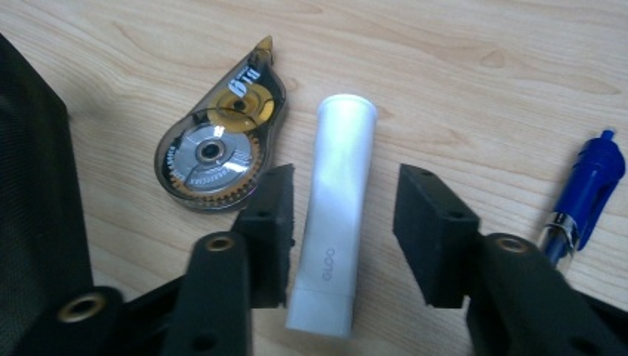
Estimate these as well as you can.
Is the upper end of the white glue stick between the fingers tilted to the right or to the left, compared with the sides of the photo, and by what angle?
7 degrees right
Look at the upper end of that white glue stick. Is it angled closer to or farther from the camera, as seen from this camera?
farther
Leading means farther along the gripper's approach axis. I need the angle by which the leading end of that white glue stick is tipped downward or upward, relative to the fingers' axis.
54 degrees up
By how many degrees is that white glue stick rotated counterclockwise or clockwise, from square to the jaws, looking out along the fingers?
9 degrees CW
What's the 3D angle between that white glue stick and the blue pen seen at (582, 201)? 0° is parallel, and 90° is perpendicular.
31 degrees
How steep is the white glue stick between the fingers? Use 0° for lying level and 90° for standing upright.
10 degrees
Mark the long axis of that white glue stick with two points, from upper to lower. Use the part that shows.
(349, 95) and (321, 334)
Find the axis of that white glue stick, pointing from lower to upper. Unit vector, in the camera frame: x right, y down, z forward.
(0.14, -0.94, 0.31)
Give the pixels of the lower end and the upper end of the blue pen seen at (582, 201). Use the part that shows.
(550, 265) and (616, 132)
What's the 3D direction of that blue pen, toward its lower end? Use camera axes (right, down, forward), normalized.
(-0.63, 0.71, -0.32)
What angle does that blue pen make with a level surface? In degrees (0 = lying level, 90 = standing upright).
2 degrees
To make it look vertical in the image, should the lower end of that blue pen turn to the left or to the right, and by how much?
turn it 26 degrees right
